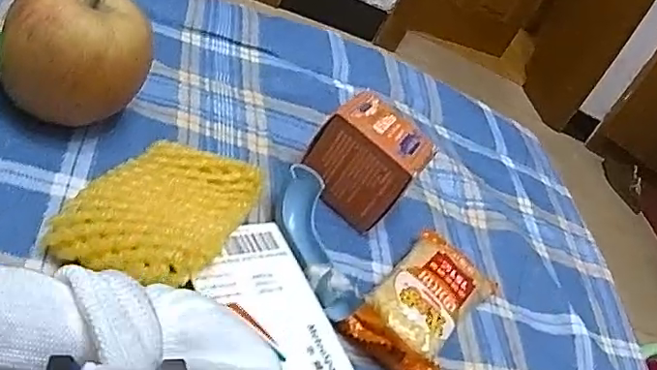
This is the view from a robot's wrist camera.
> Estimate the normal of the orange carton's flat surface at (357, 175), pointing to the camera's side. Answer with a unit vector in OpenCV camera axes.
x=-0.41, y=0.37, z=-0.84
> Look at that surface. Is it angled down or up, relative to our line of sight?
Down.
